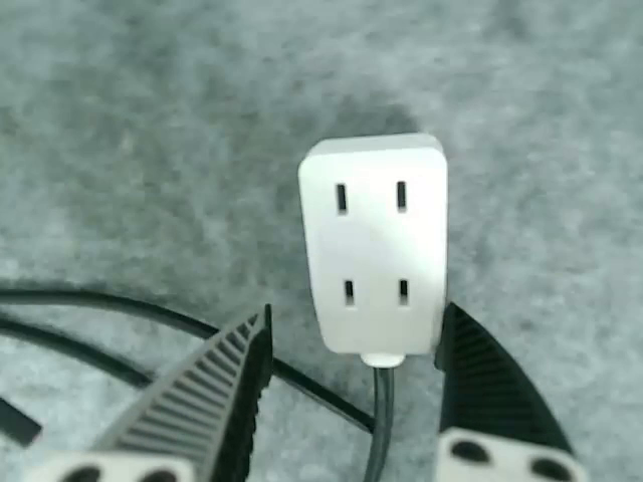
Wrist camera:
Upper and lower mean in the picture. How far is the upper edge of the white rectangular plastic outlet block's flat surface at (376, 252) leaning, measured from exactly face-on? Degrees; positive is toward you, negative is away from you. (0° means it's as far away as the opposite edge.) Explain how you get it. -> Normal (right, down, forward): [-0.14, 0.46, -0.88]
Result: 29
